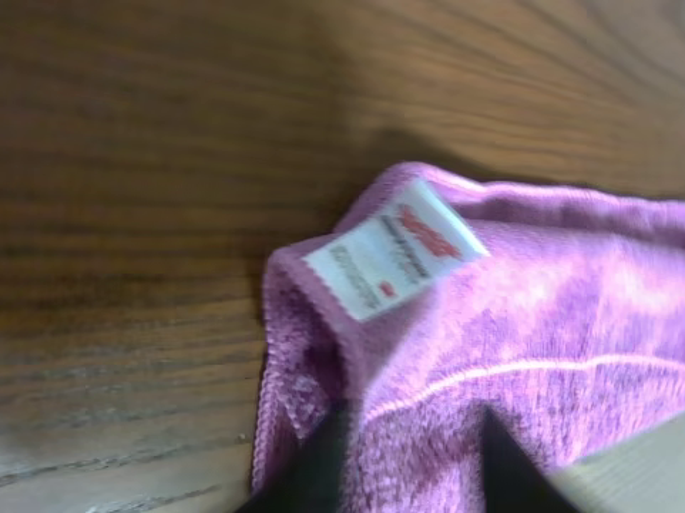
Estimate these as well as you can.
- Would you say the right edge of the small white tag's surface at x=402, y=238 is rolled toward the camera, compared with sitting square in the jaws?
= Yes
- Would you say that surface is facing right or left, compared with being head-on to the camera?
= Left
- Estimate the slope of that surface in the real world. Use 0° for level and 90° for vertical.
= 50 degrees
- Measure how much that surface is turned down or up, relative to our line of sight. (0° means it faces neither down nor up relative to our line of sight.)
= 14 degrees up
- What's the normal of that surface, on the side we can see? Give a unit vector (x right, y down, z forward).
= x=-0.31, y=-0.20, z=-0.93
